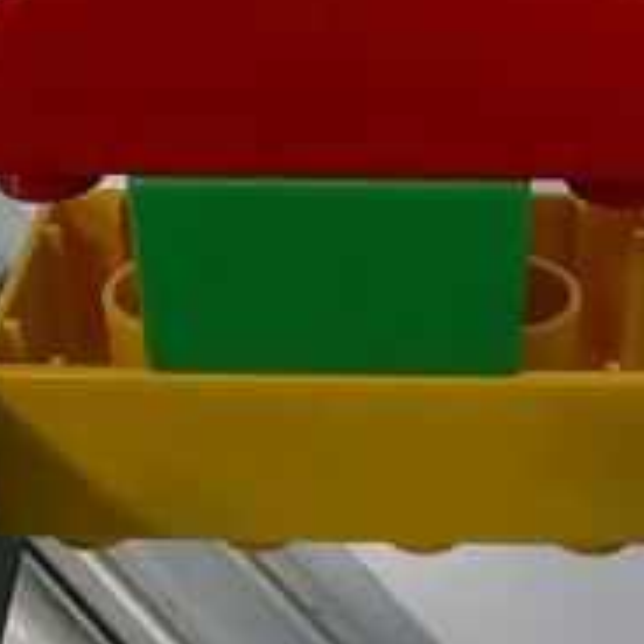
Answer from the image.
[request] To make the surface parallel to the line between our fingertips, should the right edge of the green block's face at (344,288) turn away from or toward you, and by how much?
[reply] Turn it toward me by 2 degrees
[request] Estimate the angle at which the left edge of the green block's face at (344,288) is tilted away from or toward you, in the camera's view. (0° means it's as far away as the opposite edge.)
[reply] Away from me by 1 degree
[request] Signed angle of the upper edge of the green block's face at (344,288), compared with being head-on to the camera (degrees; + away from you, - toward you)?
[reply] -38
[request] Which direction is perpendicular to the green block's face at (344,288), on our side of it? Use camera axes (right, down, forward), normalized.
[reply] x=-0.03, y=0.63, z=-0.77
